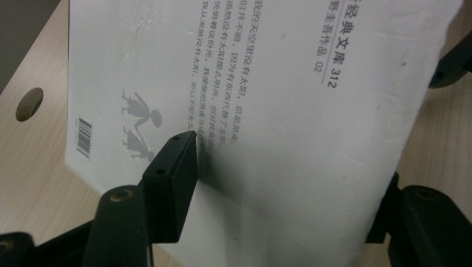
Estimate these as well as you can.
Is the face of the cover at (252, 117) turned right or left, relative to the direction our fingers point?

left

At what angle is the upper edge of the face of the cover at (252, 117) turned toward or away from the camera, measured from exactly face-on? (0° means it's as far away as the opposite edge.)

2° toward the camera

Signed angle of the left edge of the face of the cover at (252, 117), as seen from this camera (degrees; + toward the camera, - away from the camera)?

-30

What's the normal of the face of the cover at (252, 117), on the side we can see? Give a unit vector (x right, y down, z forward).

x=-0.56, y=0.08, z=-0.82

